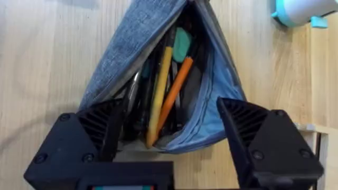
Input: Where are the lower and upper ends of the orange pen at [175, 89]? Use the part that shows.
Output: [154, 134] and [196, 44]
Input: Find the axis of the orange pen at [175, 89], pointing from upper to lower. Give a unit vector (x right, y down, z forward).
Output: [-0.42, 0.91, -0.02]
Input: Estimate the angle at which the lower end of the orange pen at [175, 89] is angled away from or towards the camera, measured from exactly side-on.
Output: towards by 4°
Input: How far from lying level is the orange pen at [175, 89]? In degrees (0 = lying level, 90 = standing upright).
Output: 10°
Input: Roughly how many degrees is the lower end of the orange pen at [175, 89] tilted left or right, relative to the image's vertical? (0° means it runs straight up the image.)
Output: left by 25°
